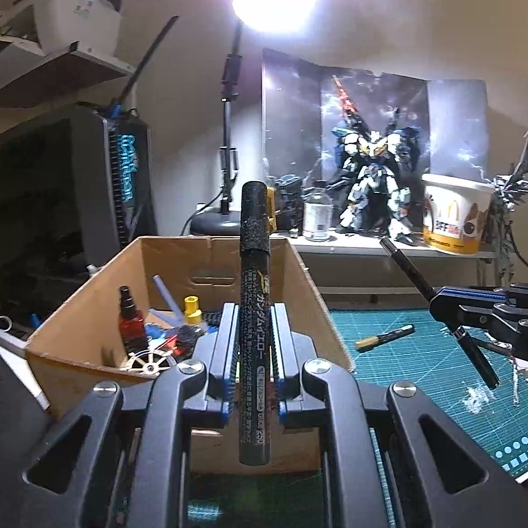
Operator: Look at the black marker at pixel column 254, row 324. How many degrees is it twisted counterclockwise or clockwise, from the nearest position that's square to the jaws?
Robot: 1 degree counterclockwise
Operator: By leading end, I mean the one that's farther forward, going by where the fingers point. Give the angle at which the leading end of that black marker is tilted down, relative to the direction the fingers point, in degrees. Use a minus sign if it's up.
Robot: -46
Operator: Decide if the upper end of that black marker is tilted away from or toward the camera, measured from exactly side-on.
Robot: Away
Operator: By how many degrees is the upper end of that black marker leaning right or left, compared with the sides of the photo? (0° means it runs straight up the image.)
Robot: 1 degree left
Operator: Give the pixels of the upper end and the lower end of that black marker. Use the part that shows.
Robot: column 253, row 181 and column 256, row 465
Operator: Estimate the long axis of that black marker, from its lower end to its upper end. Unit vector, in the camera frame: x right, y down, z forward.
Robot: x=-0.02, y=-0.91, z=0.41
